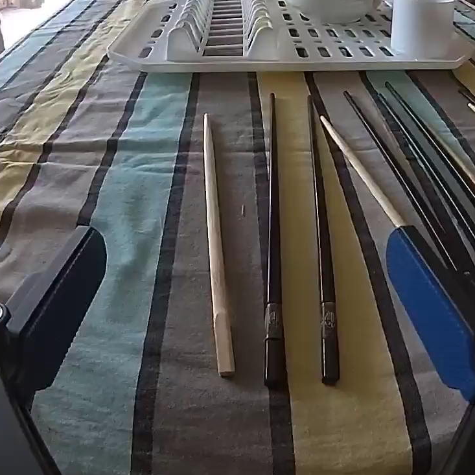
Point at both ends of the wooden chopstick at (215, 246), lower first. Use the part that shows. (226, 376) and (207, 113)
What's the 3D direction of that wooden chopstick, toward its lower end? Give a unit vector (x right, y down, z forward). x=0.09, y=0.73, z=-0.67
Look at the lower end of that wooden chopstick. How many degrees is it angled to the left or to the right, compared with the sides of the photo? 4 degrees to the right.
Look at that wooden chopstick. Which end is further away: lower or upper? The upper end.
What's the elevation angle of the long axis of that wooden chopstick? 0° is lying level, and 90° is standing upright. 1 degree.
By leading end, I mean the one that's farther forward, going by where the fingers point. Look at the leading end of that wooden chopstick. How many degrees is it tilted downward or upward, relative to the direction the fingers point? 16 degrees upward.
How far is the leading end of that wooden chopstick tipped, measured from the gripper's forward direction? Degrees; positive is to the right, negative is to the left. -6
